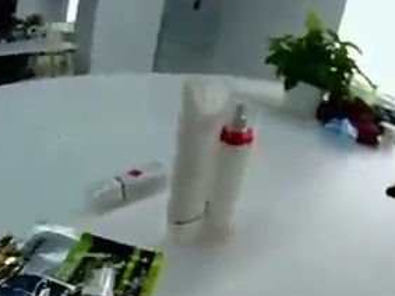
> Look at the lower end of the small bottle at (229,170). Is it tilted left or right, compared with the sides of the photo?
Left.
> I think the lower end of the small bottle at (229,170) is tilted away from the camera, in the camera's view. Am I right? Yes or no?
Yes.
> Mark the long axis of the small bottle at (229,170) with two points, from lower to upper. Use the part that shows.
(213,237) and (245,103)
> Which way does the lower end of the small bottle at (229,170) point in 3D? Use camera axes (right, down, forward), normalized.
[-0.18, 0.93, 0.32]
